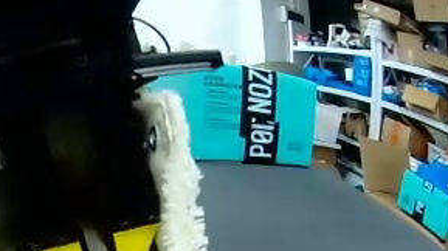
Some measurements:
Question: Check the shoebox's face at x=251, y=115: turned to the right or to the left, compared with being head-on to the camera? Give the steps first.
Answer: Normal (right, down, forward): [0.43, 0.15, -0.89]
Result: To the right.

